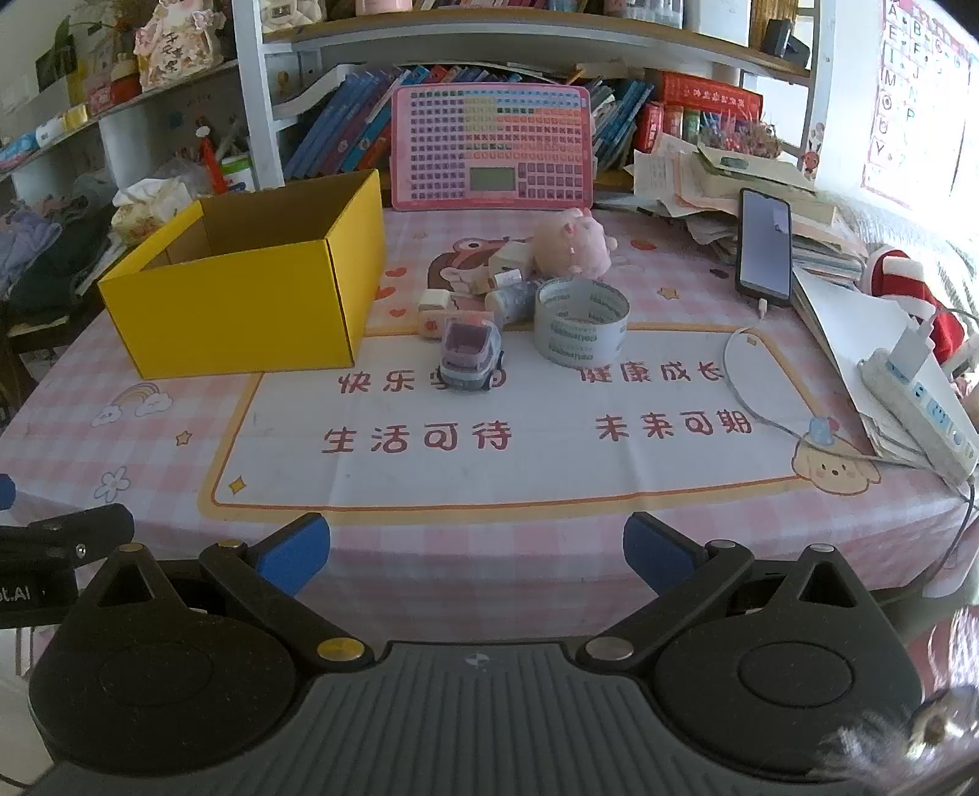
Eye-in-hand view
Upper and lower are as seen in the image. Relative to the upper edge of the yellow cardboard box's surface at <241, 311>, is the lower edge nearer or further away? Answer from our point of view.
Further away
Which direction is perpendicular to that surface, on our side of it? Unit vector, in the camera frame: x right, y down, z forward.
[0.05, 0.68, -0.73]
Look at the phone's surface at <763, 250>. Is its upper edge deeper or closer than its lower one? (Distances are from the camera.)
Deeper
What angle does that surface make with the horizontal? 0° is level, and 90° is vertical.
36°
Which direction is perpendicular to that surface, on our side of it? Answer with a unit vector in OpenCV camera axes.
[-0.19, -0.21, -0.96]
